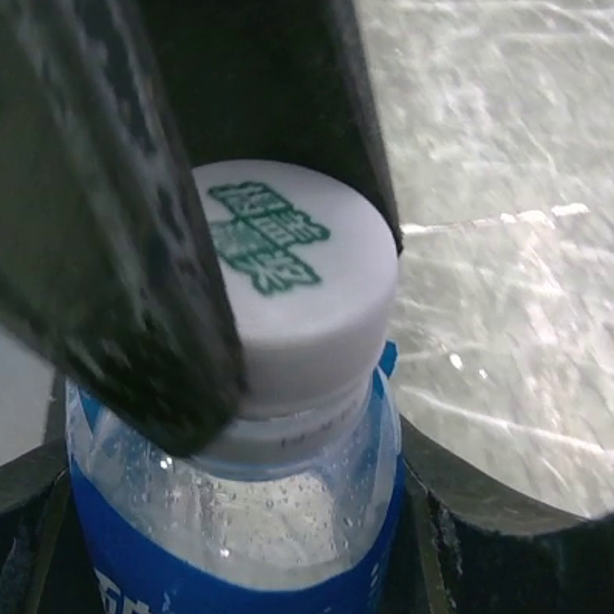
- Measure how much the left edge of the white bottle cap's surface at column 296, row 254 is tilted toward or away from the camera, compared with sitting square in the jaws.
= 5° toward the camera
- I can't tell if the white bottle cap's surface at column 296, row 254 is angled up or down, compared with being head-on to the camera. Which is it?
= up
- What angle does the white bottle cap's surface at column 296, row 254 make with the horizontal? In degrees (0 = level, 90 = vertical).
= 26°
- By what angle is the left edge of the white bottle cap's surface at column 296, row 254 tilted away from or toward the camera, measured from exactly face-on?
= 9° toward the camera
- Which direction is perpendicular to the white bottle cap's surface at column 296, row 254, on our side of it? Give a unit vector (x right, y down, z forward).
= [0.12, -0.65, -0.75]
